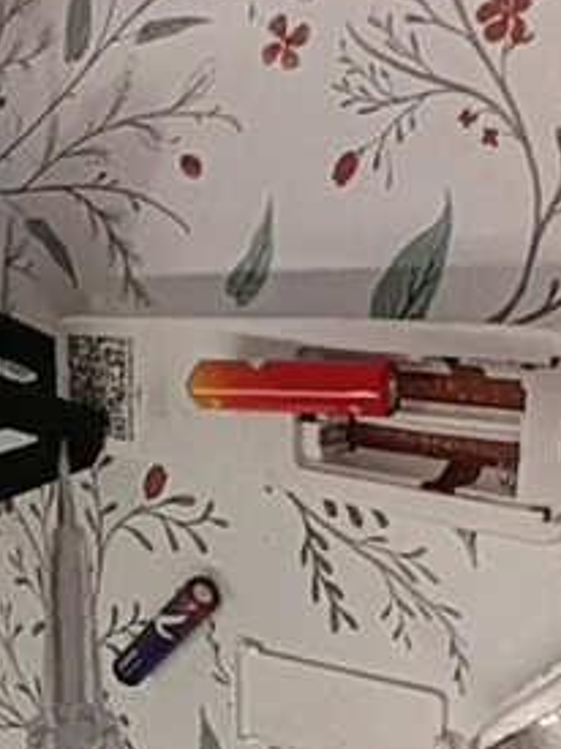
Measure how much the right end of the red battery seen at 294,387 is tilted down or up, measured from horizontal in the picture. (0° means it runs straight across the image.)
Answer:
1 degree down
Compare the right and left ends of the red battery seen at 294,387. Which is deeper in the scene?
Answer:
The left end
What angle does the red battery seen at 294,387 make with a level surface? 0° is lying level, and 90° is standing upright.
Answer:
13 degrees
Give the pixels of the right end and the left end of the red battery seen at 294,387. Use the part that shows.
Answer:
399,389 and 189,385
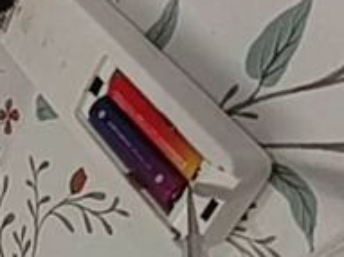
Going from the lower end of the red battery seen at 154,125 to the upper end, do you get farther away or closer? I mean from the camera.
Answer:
Farther away
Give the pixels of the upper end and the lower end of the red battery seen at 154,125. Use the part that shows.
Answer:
109,78 and 199,173
